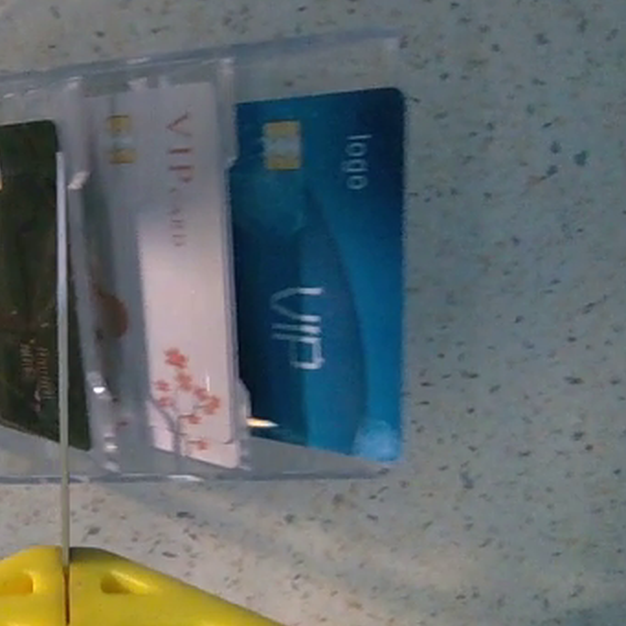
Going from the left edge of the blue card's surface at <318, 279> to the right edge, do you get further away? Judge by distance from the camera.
no
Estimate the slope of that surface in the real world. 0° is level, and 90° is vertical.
38 deg
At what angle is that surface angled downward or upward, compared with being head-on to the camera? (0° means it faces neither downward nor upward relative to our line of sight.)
down by 12 deg
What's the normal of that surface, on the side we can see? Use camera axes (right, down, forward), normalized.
[-0.32, 0.23, -0.92]
